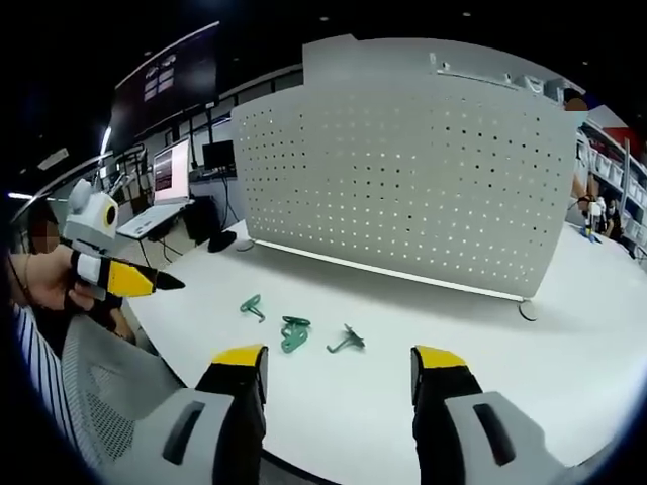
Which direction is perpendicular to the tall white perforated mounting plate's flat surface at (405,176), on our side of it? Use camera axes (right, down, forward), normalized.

[-0.49, 0.43, -0.76]

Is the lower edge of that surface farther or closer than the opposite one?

farther

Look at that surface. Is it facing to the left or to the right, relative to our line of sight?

left

